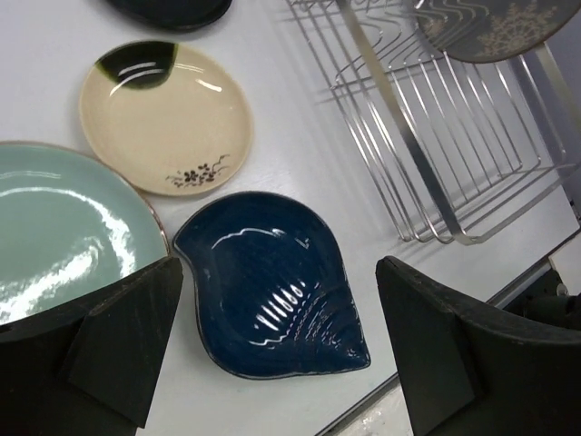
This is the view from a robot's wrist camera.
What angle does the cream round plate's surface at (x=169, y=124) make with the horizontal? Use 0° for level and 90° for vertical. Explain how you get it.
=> Normal (right, down, forward): [0.42, -0.22, -0.88]
Up: [0.42, -0.22, -0.88]
Result: 0°
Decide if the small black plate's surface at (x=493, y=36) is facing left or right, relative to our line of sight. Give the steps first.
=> Normal (right, down, forward): [-0.73, 0.08, -0.68]
Result: left
